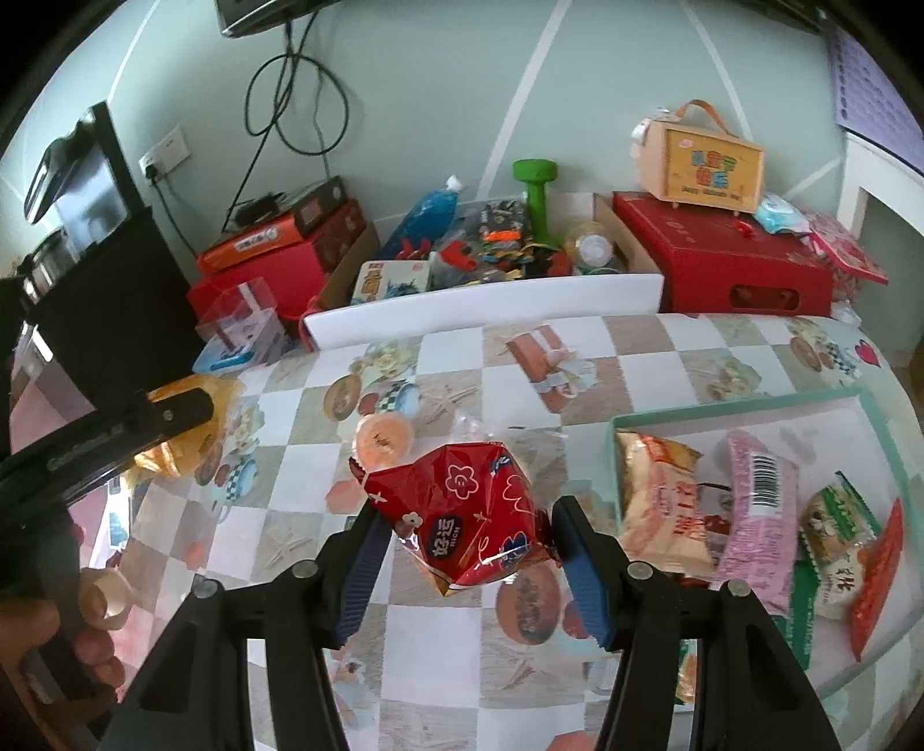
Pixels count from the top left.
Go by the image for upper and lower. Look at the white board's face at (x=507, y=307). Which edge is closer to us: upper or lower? Upper.
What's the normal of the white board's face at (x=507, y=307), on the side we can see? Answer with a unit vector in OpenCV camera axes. x=-0.10, y=0.48, z=-0.87
